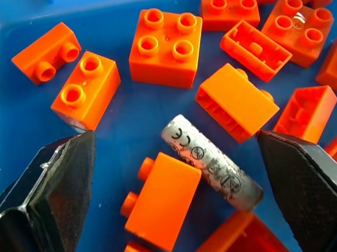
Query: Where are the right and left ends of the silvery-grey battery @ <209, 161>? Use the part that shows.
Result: <255, 205> and <168, 123>
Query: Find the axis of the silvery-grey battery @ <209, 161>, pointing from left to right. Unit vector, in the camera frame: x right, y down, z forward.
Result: (0.72, 0.68, -0.15)
